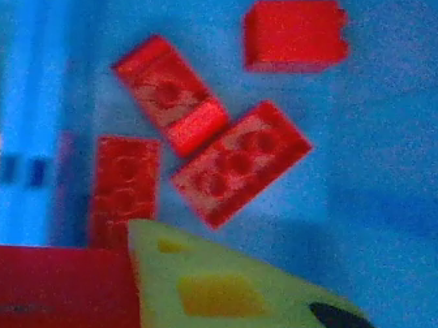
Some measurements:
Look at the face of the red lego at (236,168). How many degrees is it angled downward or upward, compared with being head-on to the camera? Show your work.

Normal (right, down, forward): (0.15, 0.08, -0.99)
Result: Down by 5°

